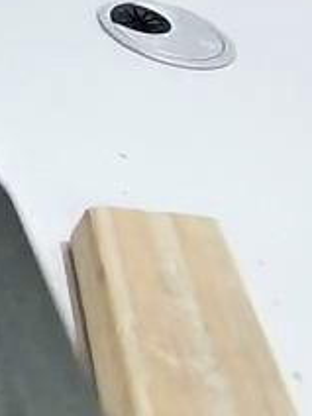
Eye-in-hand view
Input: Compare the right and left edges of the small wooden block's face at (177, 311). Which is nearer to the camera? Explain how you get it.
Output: Normal (right, down, forward): (0.37, -0.66, -0.66)
Result: Left.
